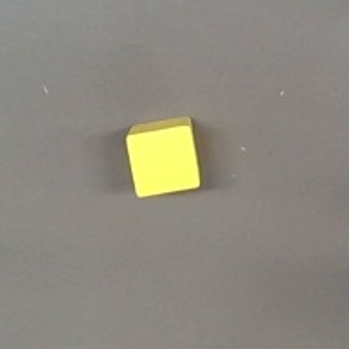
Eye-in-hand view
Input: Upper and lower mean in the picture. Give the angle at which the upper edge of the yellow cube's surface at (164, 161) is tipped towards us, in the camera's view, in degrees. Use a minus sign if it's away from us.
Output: 11
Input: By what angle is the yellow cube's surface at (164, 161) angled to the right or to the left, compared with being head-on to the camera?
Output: To the left by 3°
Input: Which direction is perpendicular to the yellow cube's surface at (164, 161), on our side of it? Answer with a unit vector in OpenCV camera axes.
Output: x=-0.04, y=0.21, z=-0.98
